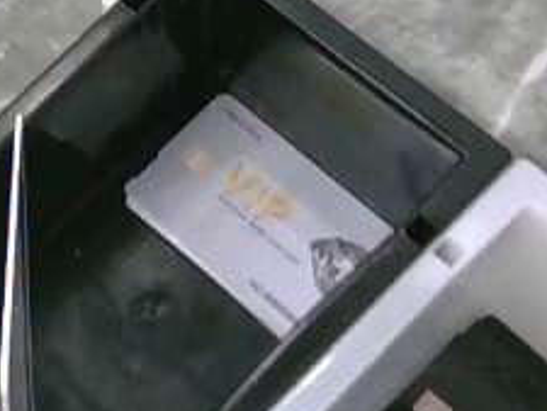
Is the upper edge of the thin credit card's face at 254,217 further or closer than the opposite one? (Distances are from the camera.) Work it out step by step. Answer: Normal (right, down, forward): (0.05, -0.36, -0.93)
Result: further
